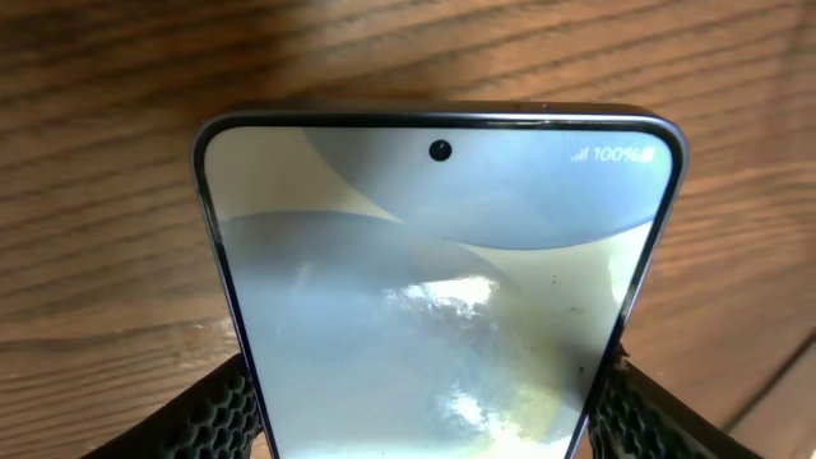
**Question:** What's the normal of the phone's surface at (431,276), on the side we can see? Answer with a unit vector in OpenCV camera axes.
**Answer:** x=-0.01, y=0.48, z=-0.88

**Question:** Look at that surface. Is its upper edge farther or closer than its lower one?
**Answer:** Closer.

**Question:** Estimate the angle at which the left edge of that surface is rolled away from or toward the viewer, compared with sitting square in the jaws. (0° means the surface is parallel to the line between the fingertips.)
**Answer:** 0°.

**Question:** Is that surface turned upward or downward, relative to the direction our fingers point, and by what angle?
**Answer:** 3° downward.

